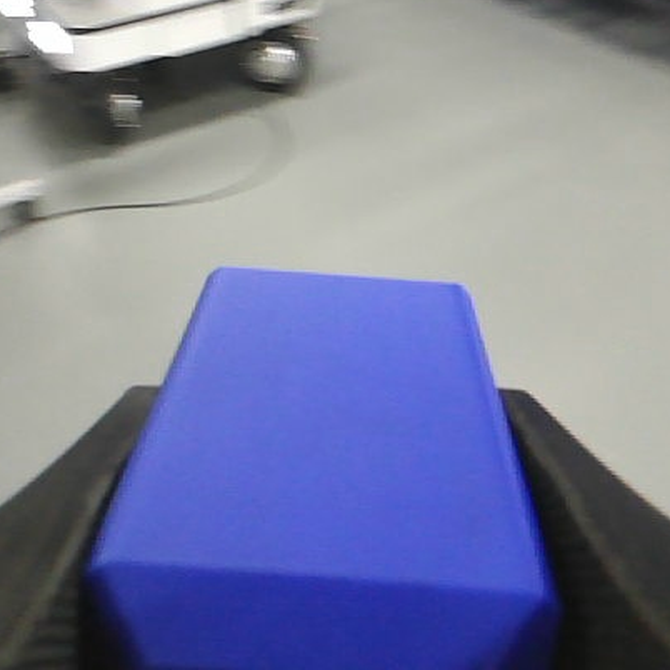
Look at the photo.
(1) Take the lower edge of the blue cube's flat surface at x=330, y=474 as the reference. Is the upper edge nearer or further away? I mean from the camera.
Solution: Further away.
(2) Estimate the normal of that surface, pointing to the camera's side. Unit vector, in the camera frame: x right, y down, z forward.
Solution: [0.05, -0.84, -0.54]
